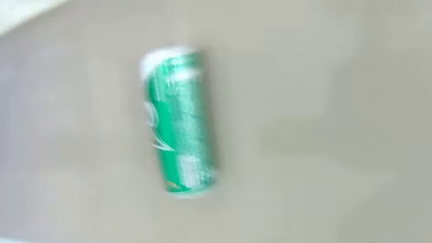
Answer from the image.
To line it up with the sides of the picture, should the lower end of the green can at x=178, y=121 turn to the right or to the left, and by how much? turn it left by 11°
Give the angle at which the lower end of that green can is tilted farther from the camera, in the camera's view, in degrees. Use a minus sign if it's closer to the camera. 12
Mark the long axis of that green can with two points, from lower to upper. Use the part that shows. x=194, y=194 and x=165, y=47
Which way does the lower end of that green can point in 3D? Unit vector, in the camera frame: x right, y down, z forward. x=0.17, y=0.96, z=0.21
